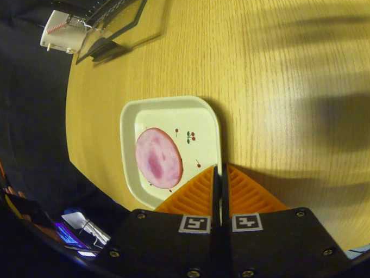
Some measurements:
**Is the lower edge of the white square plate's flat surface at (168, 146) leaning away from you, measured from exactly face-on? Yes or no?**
Yes

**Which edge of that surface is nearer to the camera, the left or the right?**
Right

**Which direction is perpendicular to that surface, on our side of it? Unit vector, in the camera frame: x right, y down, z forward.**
x=-0.59, y=0.12, z=-0.80

